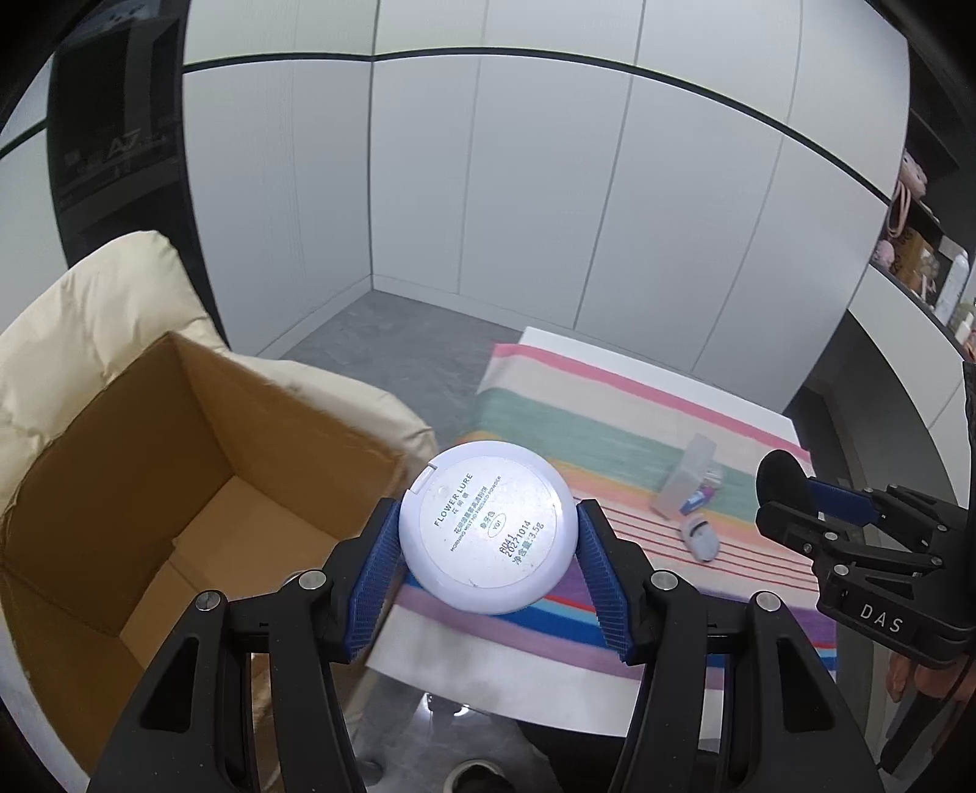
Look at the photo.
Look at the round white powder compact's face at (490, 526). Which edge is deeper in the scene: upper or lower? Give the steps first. Normal (right, down, forward): (-0.02, -0.57, -0.82)
Result: Upper
